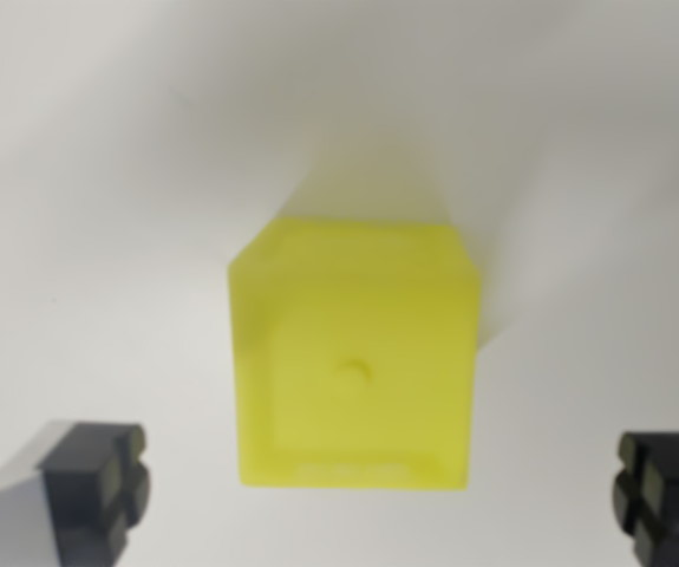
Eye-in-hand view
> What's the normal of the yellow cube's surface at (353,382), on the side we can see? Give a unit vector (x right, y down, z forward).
x=-0.08, y=0.27, z=-0.96
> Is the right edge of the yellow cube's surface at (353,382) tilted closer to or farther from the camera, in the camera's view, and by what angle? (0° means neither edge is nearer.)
3 degrees closer
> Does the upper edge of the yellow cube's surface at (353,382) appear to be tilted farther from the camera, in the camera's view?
no
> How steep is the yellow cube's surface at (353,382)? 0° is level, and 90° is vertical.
1 degree
